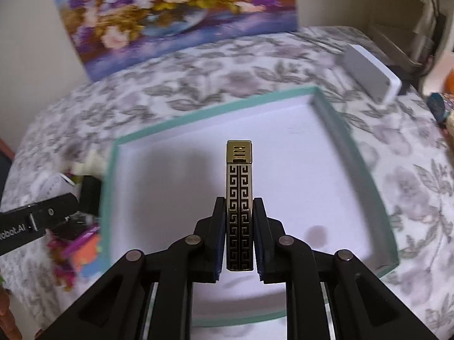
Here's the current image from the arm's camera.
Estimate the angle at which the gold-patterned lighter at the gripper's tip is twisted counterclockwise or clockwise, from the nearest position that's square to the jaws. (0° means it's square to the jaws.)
0 degrees.
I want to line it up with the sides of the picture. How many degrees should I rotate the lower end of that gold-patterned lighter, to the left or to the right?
0 degrees.
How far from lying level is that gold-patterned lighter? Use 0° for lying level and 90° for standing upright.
10 degrees.
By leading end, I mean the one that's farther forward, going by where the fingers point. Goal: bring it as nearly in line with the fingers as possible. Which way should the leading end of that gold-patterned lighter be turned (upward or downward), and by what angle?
Turn it 54 degrees downward.
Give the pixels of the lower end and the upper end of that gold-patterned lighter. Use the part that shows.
(239, 271) and (239, 140)
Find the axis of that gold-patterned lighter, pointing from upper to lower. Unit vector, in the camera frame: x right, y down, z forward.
[-0.02, 0.96, -0.28]
